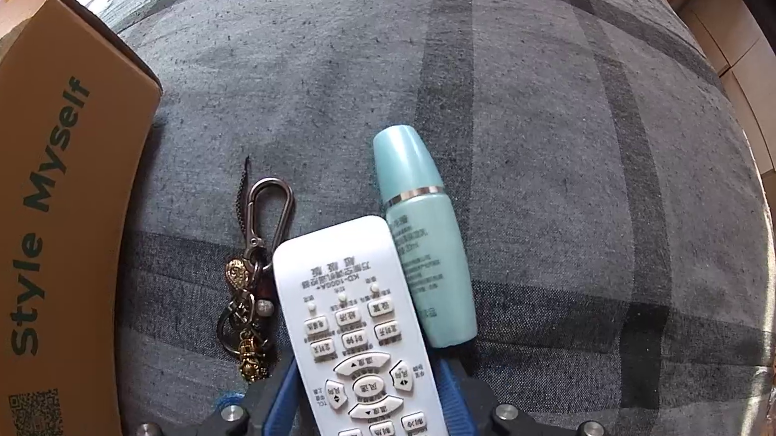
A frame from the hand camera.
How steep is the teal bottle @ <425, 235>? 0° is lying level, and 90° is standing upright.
2 degrees

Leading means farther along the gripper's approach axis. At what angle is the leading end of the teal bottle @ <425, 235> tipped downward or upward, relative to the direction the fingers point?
68 degrees up

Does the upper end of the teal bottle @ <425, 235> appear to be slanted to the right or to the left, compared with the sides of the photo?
Left

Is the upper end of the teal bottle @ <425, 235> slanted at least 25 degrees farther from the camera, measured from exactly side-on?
Nope

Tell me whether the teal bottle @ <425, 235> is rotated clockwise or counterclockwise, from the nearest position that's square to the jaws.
CCW

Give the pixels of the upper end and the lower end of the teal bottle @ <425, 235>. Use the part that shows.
<390, 126> and <454, 346>

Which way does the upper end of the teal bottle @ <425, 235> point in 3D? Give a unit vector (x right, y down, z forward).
(-0.25, -0.93, 0.28)

